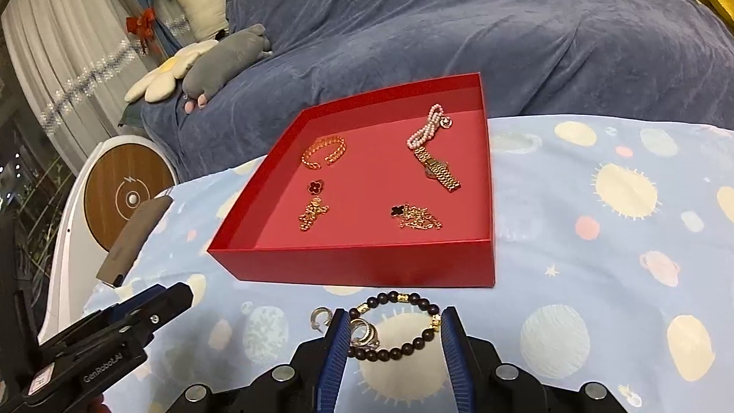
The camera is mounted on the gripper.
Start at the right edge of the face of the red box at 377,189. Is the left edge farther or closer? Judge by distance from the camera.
farther
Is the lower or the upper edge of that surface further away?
upper
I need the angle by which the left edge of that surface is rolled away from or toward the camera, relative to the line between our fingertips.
away by 18°
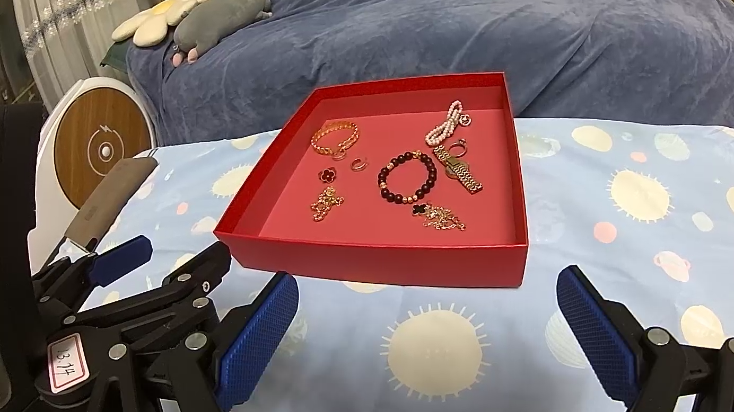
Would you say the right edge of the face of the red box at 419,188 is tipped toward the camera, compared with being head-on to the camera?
yes
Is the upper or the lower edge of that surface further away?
upper
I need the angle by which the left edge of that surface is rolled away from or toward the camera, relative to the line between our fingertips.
away by 8°
